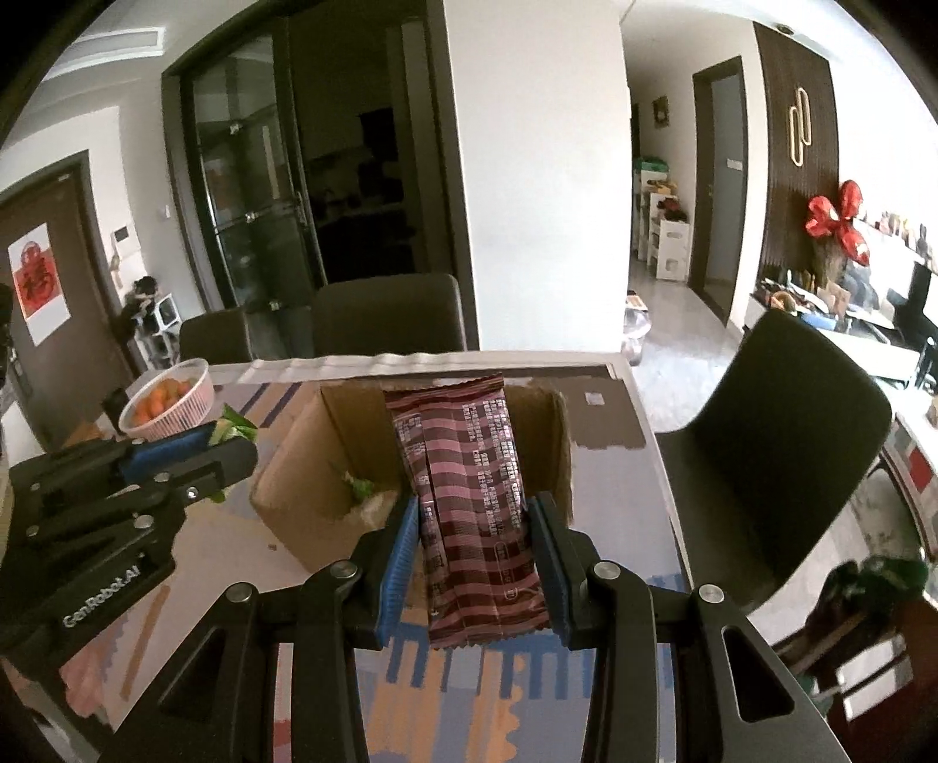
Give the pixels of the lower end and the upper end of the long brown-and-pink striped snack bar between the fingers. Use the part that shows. (497, 639) and (445, 380)
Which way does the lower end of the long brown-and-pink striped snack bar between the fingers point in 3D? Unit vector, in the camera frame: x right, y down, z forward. (0.19, 0.88, -0.43)
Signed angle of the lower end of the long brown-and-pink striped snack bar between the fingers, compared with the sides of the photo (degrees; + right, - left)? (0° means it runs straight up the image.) 11
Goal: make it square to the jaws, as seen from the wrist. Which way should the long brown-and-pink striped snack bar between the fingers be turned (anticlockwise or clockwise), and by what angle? turn it 14° clockwise
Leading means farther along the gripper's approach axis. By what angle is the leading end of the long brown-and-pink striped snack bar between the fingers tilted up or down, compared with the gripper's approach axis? 53° up
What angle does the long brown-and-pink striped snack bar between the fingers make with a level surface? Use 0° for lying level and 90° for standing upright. 30°
